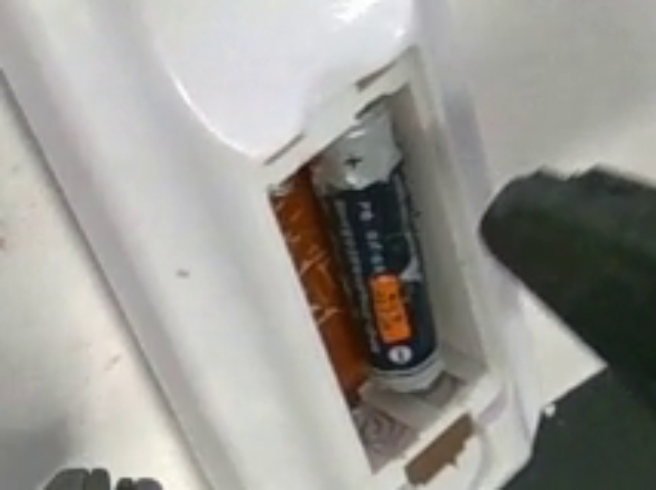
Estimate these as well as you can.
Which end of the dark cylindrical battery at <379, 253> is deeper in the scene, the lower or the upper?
lower
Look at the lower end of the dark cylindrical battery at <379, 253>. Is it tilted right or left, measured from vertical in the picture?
right
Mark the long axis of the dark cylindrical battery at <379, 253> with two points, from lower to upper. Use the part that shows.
<414, 392> and <344, 113>
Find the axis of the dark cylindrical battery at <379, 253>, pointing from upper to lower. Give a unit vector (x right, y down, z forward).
(0.22, 0.75, 0.62)
